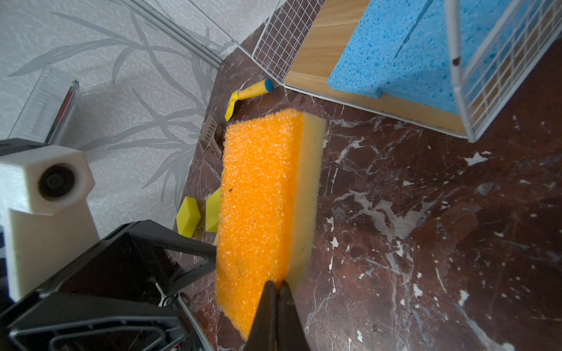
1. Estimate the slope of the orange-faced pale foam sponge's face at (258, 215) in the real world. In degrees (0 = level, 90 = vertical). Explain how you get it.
Normal (right, down, forward): [-0.74, -0.08, -0.67]
Up: [-0.70, -0.28, -0.65]
Result: 12 deg
